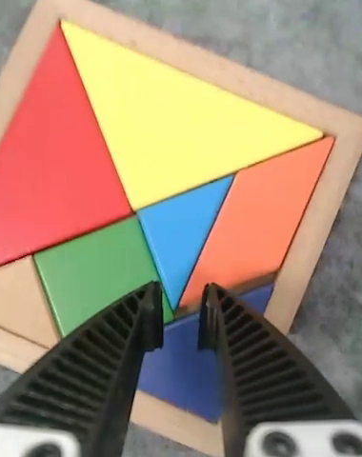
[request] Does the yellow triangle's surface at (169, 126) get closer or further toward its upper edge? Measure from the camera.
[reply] Further.
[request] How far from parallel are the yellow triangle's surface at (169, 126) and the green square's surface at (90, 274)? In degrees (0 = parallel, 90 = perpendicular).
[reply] 1°.
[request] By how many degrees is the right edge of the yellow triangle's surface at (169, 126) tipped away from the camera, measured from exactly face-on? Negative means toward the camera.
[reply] -1
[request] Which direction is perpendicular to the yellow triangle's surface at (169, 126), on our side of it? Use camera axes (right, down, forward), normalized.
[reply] x=0.00, y=-0.08, z=-1.00
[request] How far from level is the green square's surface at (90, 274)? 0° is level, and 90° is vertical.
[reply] 2°.
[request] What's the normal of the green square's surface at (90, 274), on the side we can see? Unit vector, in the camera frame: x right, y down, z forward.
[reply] x=-0.01, y=-0.09, z=-1.00
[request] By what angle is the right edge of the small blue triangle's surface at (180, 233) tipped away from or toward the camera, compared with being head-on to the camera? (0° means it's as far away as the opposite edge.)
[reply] Away by 1°.
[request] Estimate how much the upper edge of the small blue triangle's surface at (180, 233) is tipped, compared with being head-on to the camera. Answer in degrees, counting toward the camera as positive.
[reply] -4
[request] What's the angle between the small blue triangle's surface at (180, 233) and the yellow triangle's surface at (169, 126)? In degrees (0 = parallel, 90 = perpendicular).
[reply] 1°.
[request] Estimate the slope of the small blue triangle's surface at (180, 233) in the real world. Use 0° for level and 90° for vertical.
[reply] 3°.
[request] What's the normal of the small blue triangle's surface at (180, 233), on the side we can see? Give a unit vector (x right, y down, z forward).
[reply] x=0.03, y=-0.08, z=-1.00
